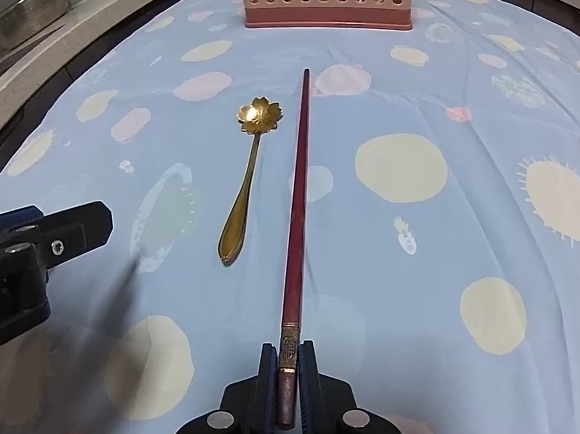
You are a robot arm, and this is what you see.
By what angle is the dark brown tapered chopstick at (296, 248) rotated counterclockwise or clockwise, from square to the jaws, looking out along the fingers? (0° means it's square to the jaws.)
CW by 5 degrees
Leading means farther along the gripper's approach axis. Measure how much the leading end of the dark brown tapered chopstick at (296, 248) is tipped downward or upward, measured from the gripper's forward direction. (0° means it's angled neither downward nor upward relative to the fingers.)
up by 46 degrees
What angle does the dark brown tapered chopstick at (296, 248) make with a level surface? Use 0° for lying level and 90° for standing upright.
1 degree
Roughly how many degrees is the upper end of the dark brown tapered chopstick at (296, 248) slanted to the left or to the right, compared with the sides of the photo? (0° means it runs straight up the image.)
right by 4 degrees
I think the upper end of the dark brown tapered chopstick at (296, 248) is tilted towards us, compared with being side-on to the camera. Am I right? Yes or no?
no
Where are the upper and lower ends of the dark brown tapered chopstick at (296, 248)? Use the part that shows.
(306, 69) and (284, 428)
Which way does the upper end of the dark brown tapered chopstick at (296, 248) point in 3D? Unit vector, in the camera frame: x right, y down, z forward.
(0.06, -0.78, 0.62)
